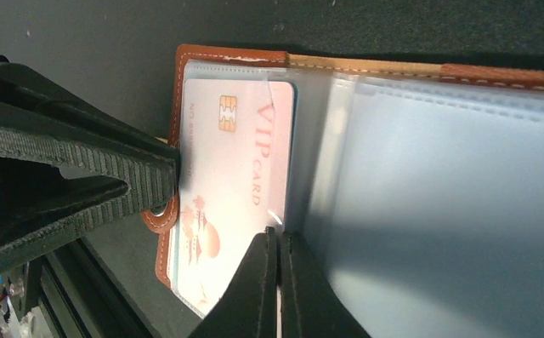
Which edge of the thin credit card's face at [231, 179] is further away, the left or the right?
Left.
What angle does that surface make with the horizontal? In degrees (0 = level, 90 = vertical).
2°.
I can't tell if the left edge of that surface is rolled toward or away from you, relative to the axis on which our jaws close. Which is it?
Away.
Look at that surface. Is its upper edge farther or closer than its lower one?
Closer.
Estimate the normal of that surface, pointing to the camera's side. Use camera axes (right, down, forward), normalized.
x=-0.67, y=0.09, z=-0.74
